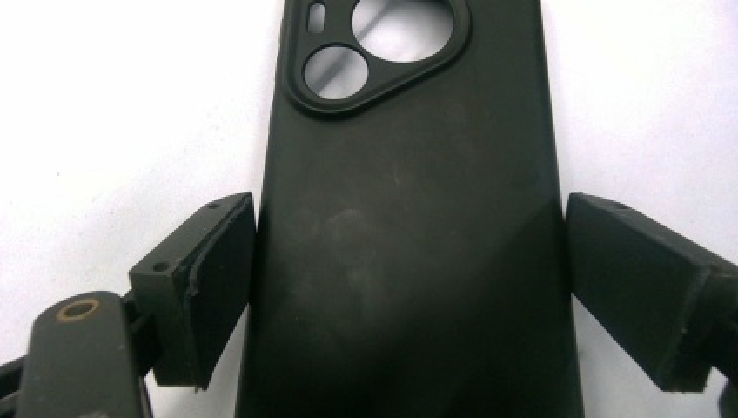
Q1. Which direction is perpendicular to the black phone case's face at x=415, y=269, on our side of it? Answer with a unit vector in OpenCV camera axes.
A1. x=-0.06, y=-0.20, z=-0.98

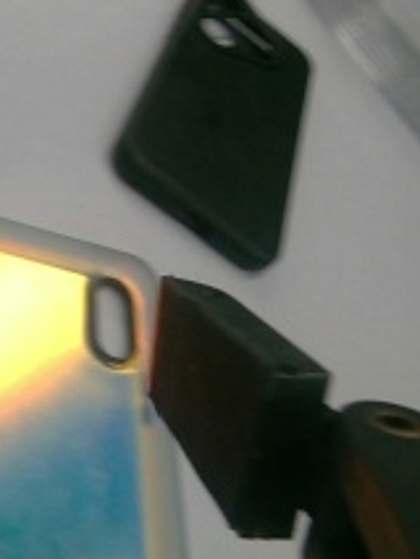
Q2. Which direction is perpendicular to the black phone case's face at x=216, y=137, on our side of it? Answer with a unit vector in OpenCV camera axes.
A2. x=0.67, y=-0.43, z=-0.61

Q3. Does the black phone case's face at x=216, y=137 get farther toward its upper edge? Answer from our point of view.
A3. yes

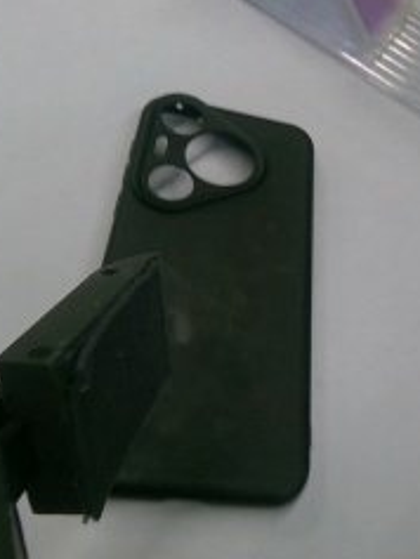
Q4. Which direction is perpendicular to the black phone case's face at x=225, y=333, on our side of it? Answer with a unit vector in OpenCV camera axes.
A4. x=0.12, y=-0.47, z=-0.88

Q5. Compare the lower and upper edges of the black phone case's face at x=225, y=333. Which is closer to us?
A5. lower

